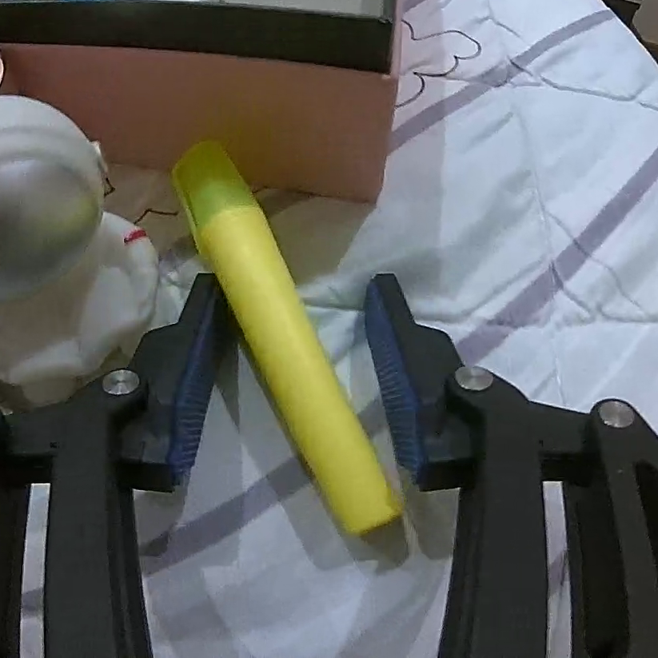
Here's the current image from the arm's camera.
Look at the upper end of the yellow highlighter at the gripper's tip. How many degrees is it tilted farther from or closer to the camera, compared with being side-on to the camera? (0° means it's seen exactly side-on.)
Farther by 16 degrees
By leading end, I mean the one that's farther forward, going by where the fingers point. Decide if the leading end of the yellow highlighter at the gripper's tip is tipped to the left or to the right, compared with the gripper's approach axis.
Left
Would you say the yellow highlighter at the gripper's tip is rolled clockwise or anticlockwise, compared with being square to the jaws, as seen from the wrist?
Anticlockwise
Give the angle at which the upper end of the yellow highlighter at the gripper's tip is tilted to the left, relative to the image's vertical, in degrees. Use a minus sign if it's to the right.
25
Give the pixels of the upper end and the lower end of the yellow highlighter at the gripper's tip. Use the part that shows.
(195,145) and (376,528)
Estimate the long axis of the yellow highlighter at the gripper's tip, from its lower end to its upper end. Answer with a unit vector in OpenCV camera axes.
x=-0.44, y=-0.87, z=0.21
